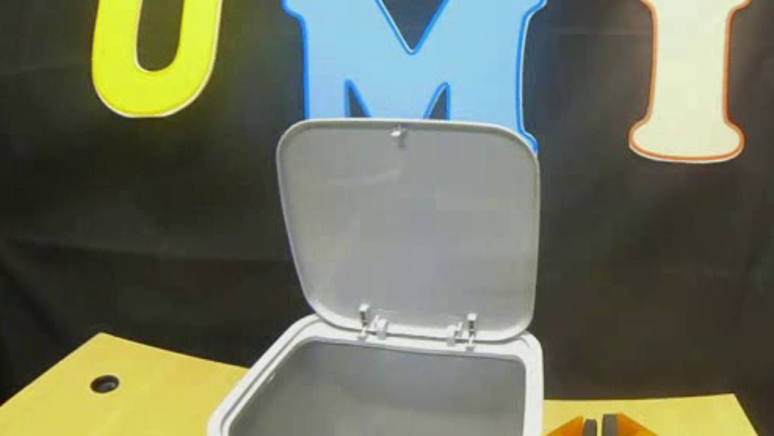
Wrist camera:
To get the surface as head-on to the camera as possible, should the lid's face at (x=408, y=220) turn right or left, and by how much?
turn it 16 degrees right
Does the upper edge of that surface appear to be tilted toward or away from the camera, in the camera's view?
toward
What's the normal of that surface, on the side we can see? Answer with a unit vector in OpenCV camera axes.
x=-0.29, y=0.38, z=-0.88
